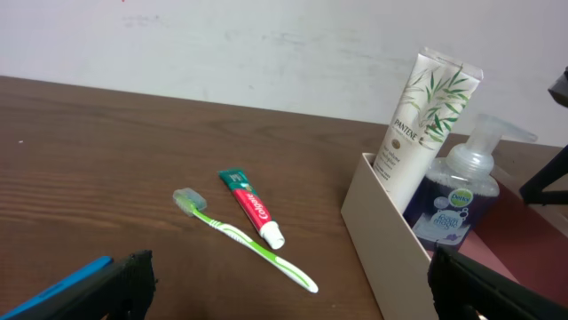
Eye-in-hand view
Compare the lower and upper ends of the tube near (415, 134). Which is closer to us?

Upper.

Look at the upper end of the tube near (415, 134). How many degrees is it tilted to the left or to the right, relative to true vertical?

0 deg.

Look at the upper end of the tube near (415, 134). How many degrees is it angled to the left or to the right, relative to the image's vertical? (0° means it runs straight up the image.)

Right by 25 deg.

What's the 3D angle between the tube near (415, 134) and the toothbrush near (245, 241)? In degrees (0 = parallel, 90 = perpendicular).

90 deg.

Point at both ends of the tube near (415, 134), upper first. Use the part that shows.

(452, 54) and (382, 205)

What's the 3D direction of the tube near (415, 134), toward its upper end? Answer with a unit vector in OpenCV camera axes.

[0.24, -0.88, -0.42]

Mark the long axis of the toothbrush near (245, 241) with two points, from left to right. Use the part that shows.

(172, 194) and (319, 288)

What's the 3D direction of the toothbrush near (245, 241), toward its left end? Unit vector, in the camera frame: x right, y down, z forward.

[-0.84, -0.41, 0.37]

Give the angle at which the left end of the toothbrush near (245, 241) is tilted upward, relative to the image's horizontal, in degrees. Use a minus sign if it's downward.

33

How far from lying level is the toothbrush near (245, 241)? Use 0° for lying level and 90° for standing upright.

0 deg.

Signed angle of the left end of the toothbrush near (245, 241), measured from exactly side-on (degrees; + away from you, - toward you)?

22

